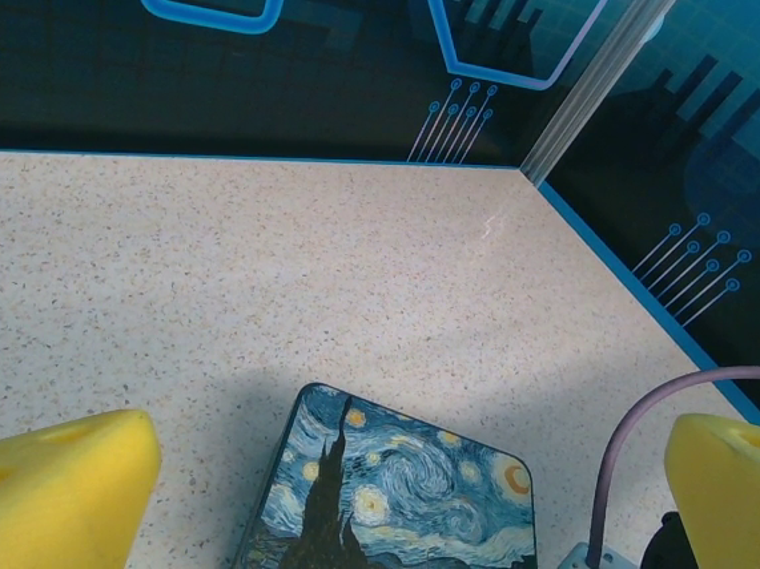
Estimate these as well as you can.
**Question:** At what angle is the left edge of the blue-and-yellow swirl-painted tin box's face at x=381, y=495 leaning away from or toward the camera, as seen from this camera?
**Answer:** 23° toward

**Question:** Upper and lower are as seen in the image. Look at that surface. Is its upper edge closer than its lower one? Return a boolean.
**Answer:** False

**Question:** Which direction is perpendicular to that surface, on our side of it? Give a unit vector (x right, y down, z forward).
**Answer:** (0.37, -0.65, -0.67)

